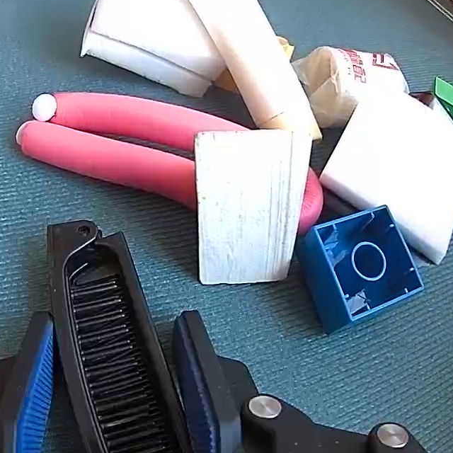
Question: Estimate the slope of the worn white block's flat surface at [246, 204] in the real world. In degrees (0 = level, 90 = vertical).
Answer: 77 deg

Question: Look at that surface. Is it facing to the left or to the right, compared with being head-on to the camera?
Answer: To the right

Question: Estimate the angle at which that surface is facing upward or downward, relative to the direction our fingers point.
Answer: 25 deg downward

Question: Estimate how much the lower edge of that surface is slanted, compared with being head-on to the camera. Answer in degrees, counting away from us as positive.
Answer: 40

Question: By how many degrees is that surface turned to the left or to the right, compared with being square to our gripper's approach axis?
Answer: 5 deg to the left

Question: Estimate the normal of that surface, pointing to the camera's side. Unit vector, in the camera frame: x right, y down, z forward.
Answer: x=0.12, y=0.67, z=-0.73

